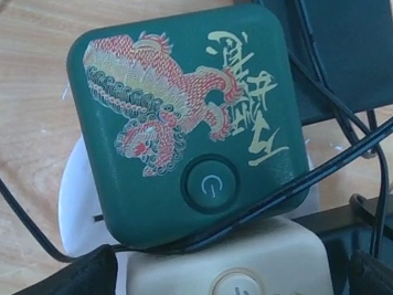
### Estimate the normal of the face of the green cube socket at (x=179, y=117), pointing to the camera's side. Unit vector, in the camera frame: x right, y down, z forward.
[0.12, 0.00, -0.99]

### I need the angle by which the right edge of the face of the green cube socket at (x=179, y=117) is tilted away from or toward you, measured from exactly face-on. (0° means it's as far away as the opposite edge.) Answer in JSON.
{"direction": "away", "degrees": 5}

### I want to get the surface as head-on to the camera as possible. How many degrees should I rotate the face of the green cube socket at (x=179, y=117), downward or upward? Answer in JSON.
{"turn": "down", "degrees": 3}

